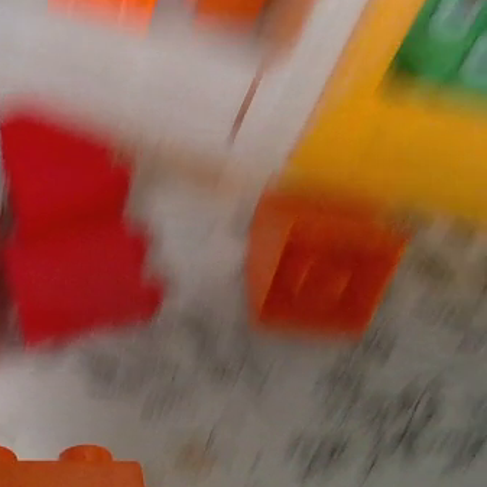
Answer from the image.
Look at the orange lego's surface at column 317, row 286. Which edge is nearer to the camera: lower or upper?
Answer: The upper edge.
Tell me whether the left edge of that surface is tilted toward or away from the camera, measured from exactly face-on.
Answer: Toward the camera.
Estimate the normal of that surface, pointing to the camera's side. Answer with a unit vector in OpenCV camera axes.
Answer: (0.19, 0.31, -0.93)
